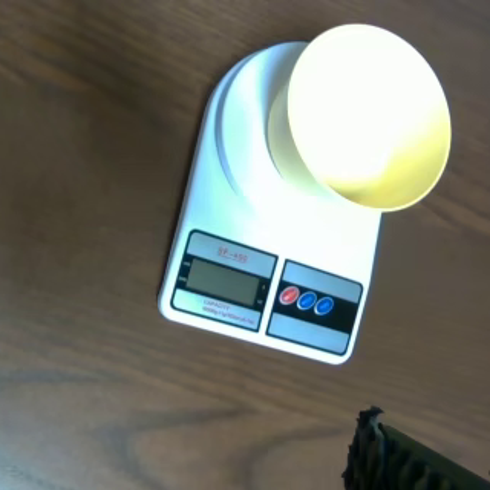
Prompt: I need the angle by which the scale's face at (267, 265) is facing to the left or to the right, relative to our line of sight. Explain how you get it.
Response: Normal (right, down, forward): (0.45, -0.03, -0.89)
Result: To the right by 29 deg.

